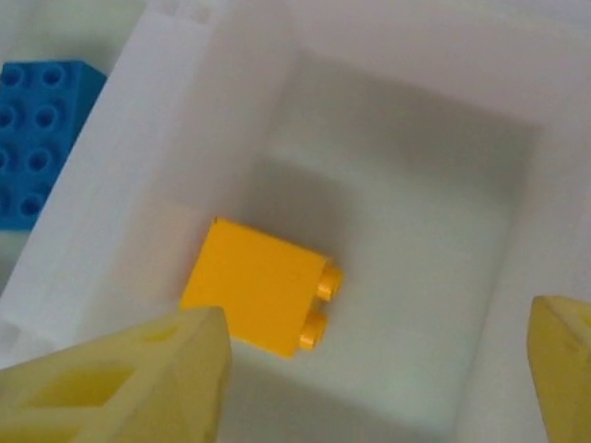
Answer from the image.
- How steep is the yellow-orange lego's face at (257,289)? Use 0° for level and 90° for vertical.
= 2°
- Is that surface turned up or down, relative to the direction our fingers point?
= up
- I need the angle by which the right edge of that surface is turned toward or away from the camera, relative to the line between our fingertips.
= 0°
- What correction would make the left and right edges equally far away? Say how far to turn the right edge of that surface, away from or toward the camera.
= turn it 13° away from the camera
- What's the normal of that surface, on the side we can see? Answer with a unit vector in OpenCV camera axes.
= (-0.15, -0.07, -0.99)
